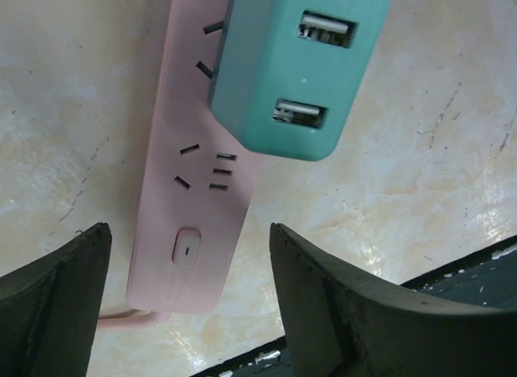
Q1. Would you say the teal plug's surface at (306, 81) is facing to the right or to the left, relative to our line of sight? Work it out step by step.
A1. Normal (right, down, forward): (0.23, 0.42, -0.88)
Result: Right.

